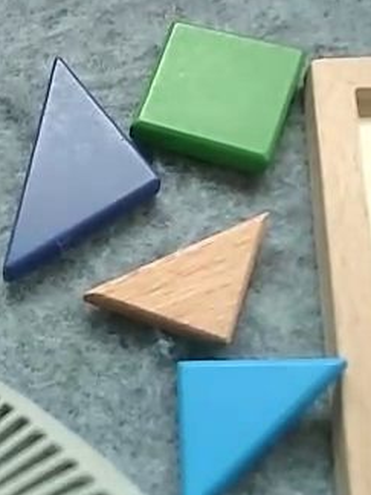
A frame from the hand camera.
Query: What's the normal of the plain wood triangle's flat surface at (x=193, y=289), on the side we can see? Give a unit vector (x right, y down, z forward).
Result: [0.12, -0.36, -0.92]
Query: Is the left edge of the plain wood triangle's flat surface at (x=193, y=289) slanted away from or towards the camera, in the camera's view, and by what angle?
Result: Towards by 8°.
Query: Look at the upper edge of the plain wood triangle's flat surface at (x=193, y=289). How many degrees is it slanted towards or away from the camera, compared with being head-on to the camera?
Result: Away by 18°.
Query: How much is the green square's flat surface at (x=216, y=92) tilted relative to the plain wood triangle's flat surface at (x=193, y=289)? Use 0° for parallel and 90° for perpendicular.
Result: 0°.
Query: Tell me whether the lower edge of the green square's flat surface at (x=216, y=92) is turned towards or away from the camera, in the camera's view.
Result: Towards.
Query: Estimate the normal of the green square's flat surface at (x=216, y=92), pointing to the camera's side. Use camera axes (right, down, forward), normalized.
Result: [0.12, -0.36, -0.93]
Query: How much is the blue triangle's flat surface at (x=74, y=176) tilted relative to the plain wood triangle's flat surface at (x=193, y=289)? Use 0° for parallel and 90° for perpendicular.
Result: 0°.
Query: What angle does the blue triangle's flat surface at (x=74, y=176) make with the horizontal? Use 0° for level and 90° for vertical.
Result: 1°.
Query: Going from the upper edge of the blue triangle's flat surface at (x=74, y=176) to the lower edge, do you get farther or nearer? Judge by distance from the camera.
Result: Nearer.
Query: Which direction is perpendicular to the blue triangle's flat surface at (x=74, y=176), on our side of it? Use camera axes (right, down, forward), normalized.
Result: [0.13, -0.36, -0.92]
